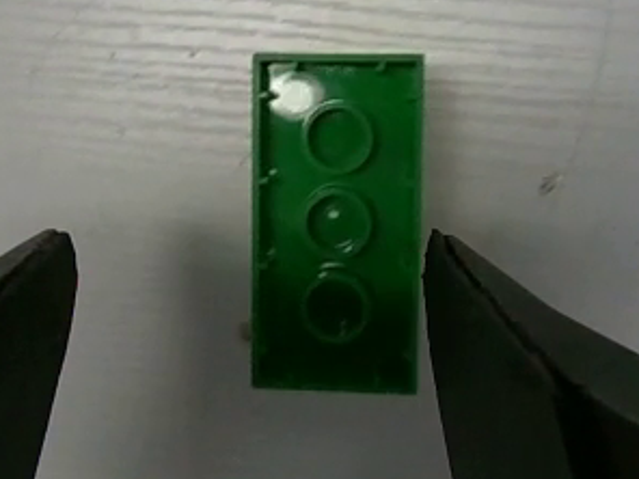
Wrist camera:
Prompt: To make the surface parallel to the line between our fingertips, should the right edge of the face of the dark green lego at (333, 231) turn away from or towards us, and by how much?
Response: turn it 6 deg away from us

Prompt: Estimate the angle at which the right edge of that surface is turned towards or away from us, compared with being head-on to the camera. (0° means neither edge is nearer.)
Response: 2 deg towards

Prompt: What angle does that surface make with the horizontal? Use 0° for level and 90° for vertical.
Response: 1 deg

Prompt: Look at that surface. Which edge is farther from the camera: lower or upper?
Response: lower

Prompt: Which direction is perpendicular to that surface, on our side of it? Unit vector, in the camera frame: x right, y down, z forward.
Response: x=-0.06, y=0.17, z=-0.98

